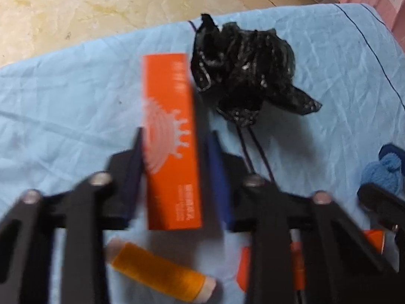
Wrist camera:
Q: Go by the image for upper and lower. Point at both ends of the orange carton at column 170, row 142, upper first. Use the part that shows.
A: column 166, row 53 and column 175, row 229
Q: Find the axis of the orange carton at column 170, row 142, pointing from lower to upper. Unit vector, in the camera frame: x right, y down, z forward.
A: [-0.09, -0.98, 0.17]
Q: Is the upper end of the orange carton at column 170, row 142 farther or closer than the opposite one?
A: farther
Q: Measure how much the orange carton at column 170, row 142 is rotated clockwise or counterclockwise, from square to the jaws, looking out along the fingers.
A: CCW by 4 degrees
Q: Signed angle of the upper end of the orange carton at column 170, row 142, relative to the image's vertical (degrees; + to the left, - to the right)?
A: 3
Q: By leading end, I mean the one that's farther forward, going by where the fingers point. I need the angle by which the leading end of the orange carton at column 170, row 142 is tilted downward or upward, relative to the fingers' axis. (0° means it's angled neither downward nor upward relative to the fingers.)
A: up by 47 degrees
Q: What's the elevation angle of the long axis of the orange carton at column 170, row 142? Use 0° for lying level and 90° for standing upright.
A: 1 degree
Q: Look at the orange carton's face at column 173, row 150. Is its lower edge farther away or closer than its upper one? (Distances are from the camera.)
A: closer
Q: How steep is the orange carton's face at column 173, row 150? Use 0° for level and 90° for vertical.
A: 1 degree
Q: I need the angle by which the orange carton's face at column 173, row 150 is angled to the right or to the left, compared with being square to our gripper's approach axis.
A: 0 degrees
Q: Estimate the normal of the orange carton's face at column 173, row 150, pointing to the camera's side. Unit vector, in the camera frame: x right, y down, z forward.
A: [0.12, -0.18, -0.98]
